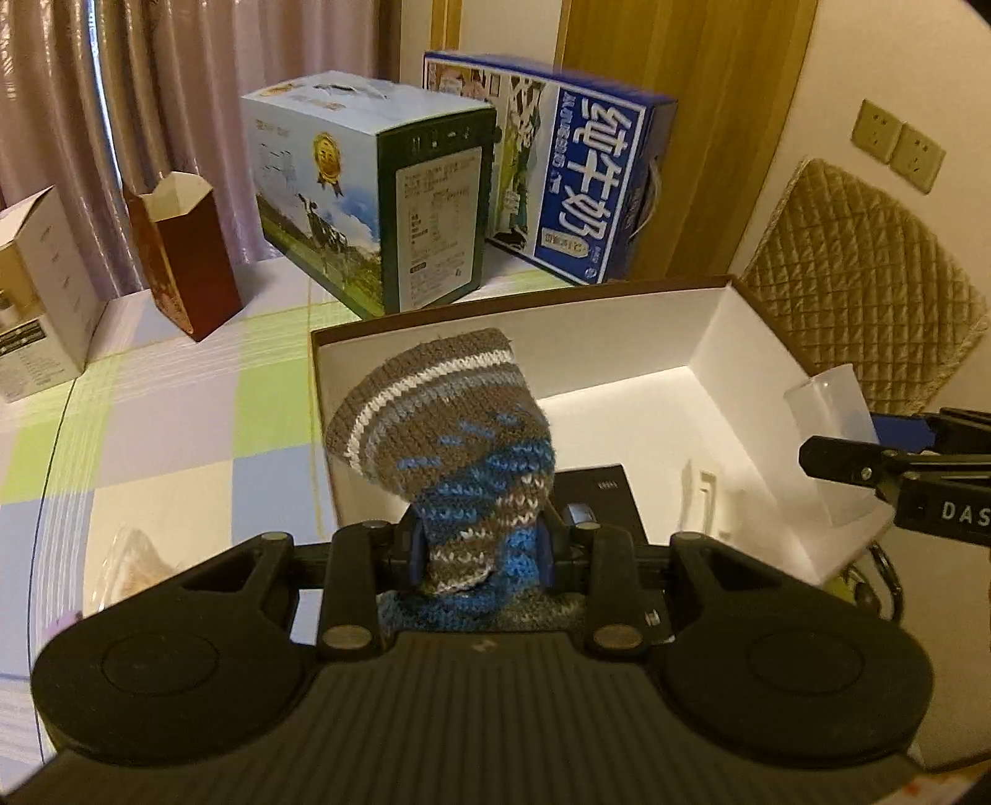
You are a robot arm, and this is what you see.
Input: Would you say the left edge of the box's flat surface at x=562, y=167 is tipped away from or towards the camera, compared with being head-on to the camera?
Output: Away
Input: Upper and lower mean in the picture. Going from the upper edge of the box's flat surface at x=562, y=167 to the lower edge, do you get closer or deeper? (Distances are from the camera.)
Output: Deeper
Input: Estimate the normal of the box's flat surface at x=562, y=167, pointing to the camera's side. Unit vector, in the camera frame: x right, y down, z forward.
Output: (-0.61, 0.56, -0.55)
